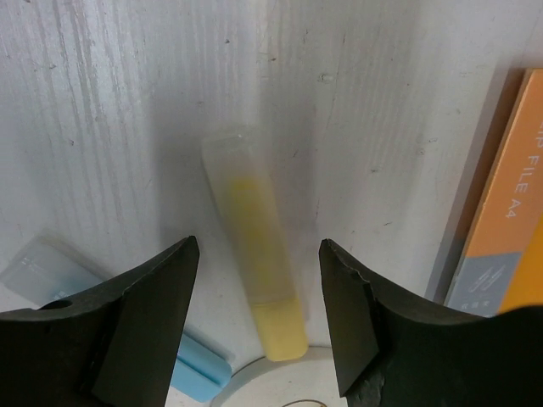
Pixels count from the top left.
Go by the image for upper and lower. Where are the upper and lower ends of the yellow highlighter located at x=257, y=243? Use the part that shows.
x=223, y=133 and x=293, y=359
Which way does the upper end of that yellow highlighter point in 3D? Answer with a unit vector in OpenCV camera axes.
[-0.24, -0.89, -0.37]
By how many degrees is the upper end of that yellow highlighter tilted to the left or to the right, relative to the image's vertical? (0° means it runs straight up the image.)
Left by 17 degrees
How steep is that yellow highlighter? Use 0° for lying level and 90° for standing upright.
5 degrees
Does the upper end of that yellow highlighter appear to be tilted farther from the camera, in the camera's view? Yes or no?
No
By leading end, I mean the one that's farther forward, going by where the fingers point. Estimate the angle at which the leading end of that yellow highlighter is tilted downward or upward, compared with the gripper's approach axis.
Up by 63 degrees
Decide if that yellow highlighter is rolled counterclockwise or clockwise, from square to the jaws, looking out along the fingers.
CCW
